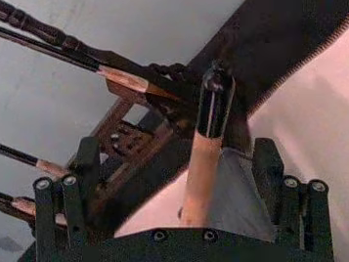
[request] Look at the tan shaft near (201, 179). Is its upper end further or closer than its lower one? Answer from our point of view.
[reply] Closer.
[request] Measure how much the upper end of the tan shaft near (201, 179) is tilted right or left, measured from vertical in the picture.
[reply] 10° right.
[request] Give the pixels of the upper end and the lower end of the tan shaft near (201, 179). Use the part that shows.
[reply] (209, 134) and (192, 228)
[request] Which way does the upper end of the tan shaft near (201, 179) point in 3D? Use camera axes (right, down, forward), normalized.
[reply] x=0.12, y=-0.83, z=-0.55
